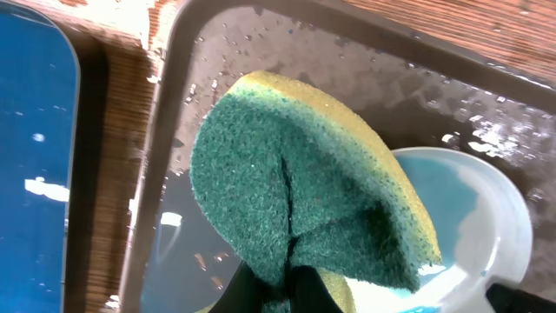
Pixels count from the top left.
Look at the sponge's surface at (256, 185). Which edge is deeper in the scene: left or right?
Left
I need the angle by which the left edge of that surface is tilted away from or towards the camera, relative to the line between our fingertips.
4° away
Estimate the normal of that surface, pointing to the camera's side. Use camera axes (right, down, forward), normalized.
(-0.07, -0.03, -1.00)
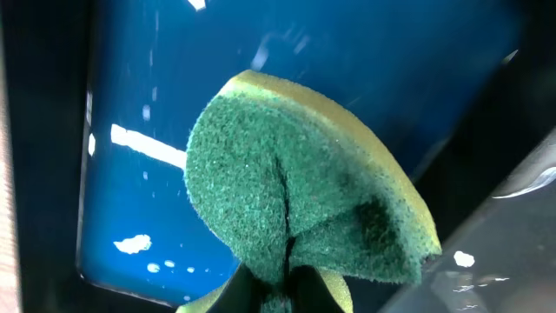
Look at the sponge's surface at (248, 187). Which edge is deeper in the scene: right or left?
Left
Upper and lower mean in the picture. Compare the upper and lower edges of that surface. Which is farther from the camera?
Lower
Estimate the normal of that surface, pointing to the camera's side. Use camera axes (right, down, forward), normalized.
(-0.13, 0.08, -0.99)
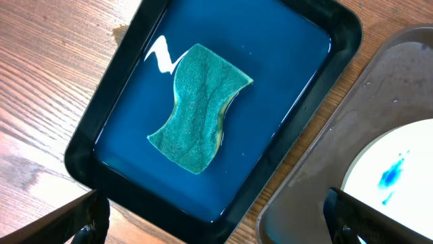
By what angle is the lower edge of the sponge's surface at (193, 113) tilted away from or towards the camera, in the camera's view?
8° away
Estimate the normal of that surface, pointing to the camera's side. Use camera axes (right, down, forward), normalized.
(-0.03, 0.17, -0.98)
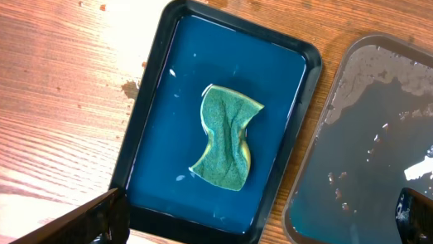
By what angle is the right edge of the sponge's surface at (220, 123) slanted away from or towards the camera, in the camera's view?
2° towards
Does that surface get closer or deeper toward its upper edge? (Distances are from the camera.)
Closer
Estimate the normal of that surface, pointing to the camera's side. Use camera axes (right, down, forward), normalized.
(-0.05, 0.15, -0.99)
